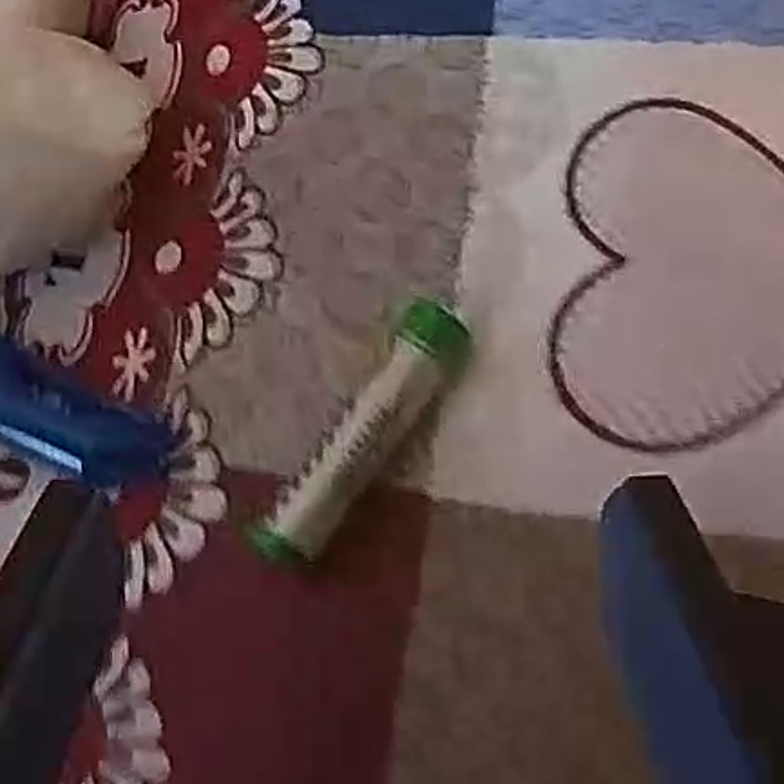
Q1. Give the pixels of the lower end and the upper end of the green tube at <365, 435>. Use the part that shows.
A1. <274, 561> and <456, 308>

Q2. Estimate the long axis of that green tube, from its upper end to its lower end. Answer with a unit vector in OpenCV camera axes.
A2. [-0.57, 0.80, -0.17]

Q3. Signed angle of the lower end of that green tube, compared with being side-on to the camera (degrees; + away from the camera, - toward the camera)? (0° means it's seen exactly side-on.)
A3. -7

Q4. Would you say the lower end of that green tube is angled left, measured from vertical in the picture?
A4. Yes.

